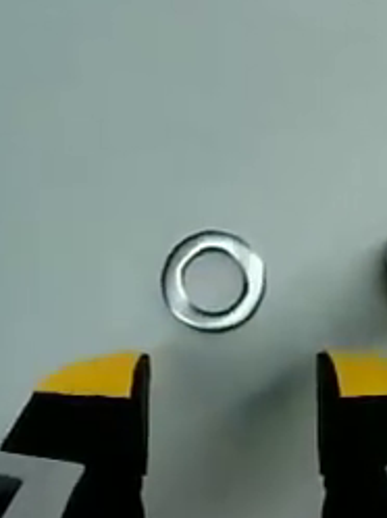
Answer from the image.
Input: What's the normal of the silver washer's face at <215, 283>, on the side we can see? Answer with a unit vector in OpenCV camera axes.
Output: (-0.07, -0.17, -0.98)
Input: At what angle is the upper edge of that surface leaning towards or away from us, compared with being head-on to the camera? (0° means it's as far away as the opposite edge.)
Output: away by 7 degrees
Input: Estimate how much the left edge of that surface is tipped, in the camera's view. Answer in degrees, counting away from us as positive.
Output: 1
